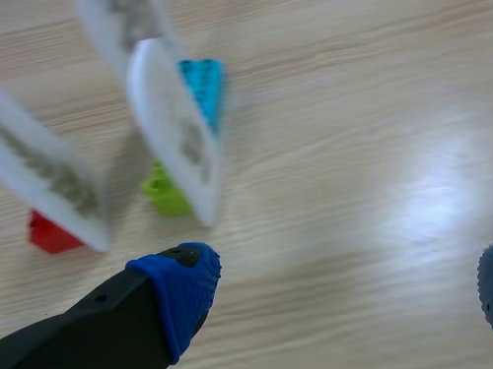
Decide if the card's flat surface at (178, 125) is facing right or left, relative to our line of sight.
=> Right.
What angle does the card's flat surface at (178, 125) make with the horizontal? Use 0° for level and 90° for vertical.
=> 87 degrees.
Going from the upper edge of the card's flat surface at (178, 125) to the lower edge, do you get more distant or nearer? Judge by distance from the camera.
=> Nearer.
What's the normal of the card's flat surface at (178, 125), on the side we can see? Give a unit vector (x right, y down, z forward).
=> (0.95, -0.10, -0.29)
